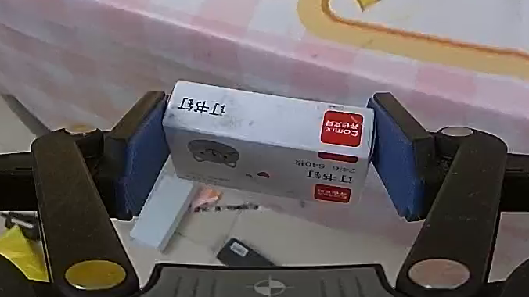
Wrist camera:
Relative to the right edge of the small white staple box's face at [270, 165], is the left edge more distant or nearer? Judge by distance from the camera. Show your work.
Normal (right, down, forward): (-0.18, 0.80, -0.58)
Result: More distant
